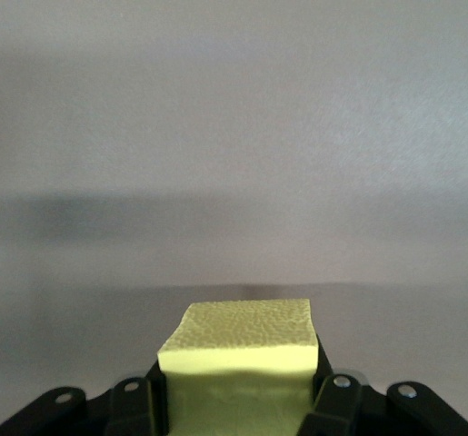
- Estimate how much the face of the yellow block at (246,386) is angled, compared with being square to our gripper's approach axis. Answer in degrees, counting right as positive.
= 1
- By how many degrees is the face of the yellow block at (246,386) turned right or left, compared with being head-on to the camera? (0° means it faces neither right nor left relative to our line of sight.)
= 2° left
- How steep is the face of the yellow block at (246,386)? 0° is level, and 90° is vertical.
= 6°
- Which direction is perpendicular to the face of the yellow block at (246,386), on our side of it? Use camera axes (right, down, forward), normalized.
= [-0.08, 0.01, -1.00]
